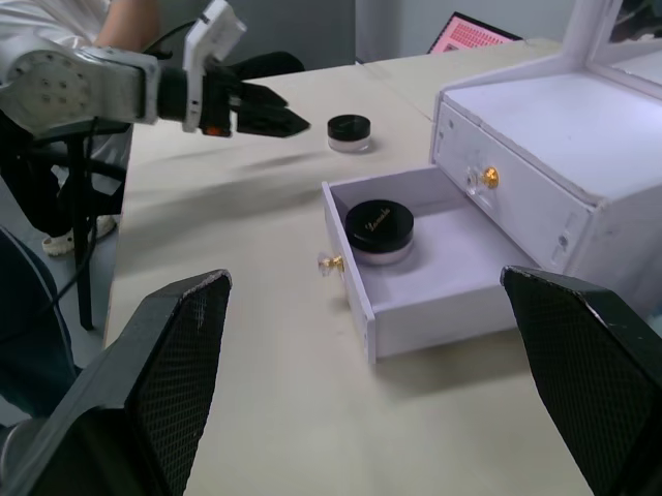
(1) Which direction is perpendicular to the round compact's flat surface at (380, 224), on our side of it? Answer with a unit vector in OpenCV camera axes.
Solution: x=-0.05, y=-0.67, z=-0.74
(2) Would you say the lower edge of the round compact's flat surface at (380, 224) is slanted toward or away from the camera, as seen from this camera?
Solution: toward
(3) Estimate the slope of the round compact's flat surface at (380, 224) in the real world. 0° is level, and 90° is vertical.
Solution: 7 degrees
